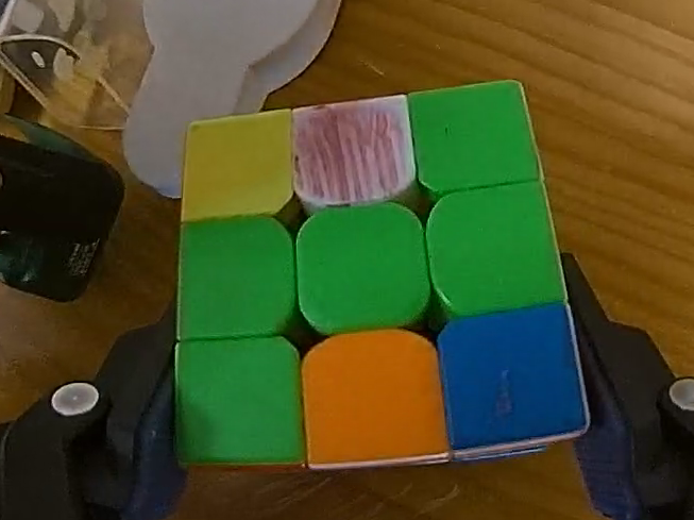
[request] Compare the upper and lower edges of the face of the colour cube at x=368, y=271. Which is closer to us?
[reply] lower
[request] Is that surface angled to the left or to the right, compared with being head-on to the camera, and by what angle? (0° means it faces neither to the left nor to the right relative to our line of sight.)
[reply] left by 8 degrees
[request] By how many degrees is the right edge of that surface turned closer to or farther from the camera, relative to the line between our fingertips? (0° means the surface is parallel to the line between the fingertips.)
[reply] closer by 7 degrees
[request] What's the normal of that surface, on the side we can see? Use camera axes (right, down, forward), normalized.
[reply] x=-0.17, y=-0.31, z=-0.94
